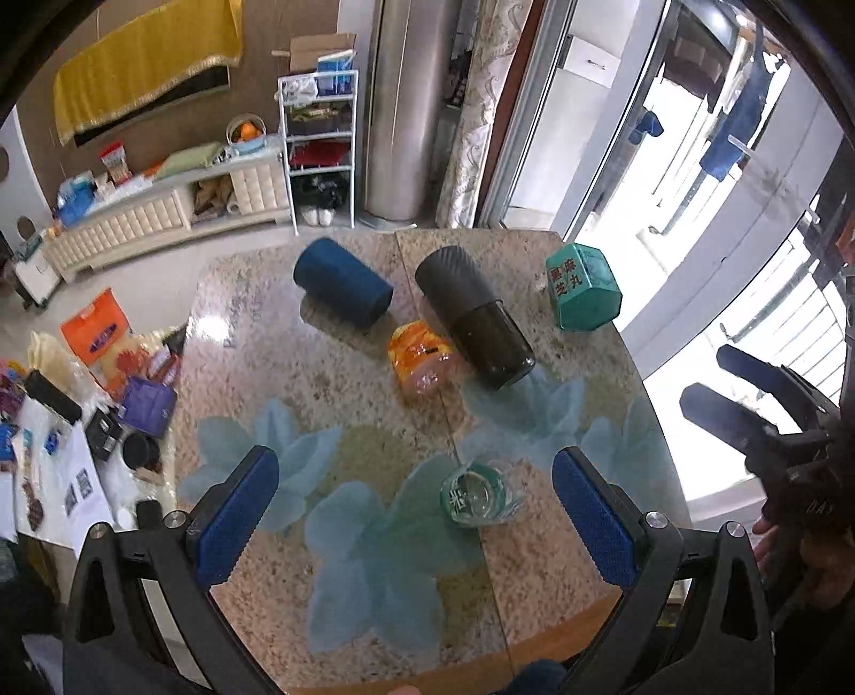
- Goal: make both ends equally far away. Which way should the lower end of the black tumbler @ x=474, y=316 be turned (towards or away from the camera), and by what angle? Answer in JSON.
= {"turn": "away", "degrees": 18}
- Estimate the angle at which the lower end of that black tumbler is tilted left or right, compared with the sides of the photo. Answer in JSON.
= {"direction": "right", "degrees": 31}
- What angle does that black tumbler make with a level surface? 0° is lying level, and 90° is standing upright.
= 8 deg
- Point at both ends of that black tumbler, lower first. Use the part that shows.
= x=513, y=383 and x=434, y=251
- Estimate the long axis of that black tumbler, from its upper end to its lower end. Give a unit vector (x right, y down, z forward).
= x=0.45, y=0.85, z=-0.29
